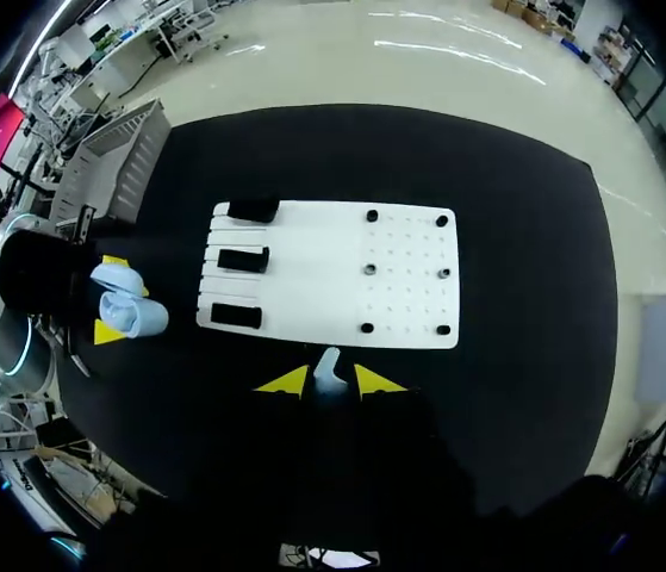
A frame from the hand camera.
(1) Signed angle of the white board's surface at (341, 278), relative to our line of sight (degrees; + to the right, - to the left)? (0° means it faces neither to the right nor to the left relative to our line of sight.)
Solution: -3
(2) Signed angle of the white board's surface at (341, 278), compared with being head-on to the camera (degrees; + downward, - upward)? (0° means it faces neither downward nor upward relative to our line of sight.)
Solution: -11
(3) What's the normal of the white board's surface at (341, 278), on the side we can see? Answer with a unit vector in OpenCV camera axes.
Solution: x=-0.09, y=-0.16, z=-0.98
